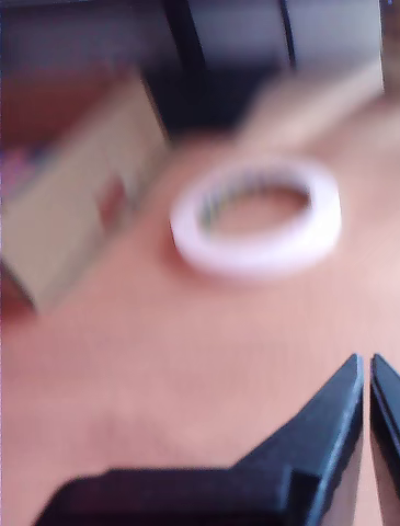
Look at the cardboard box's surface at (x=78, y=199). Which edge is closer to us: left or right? The left edge
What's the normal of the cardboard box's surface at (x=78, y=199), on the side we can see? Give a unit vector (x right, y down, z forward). [0.90, 0.03, -0.44]
